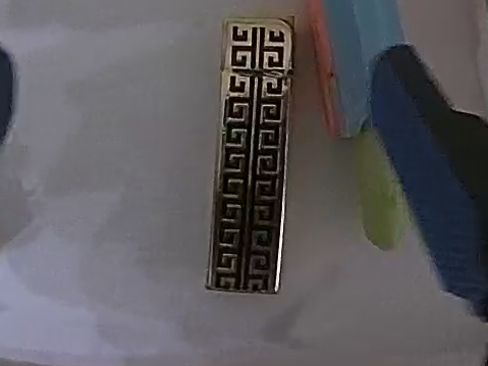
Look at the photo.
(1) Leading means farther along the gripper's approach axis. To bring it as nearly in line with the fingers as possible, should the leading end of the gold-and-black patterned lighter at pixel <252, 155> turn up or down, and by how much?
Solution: Turn it 54 degrees down
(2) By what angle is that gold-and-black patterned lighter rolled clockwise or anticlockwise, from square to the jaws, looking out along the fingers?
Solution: 4 degrees clockwise
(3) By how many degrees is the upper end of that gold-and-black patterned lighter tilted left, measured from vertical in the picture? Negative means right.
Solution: -3
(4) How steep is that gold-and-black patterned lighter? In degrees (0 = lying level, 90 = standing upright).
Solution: 1 degree
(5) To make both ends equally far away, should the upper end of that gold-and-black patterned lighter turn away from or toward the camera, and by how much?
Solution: Turn it 3 degrees away from the camera
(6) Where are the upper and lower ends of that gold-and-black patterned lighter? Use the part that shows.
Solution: <258, 18> and <243, 292>
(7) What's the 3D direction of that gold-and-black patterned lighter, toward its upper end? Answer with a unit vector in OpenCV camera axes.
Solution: (0.05, -0.99, -0.10)
